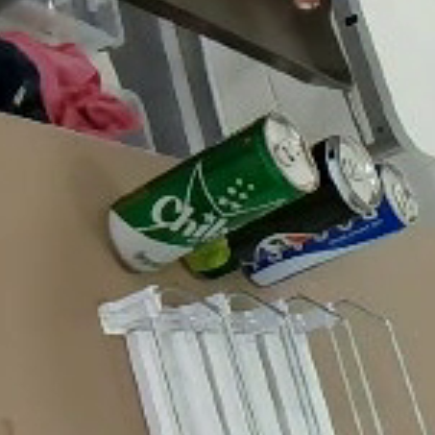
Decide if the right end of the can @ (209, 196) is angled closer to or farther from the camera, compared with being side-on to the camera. Closer to the camera.
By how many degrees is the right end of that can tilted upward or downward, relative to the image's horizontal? Upward by 27 deg.
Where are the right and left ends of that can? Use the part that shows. (305, 147) and (114, 246)
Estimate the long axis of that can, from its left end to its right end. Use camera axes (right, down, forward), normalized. (0.78, -0.39, -0.48)
